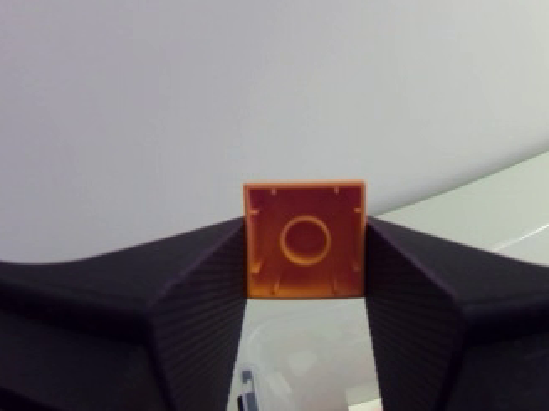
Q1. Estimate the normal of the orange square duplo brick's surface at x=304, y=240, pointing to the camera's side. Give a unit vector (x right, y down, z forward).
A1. (-0.10, 0.11, -0.99)

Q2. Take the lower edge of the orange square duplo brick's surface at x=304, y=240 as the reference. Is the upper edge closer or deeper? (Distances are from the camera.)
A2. closer

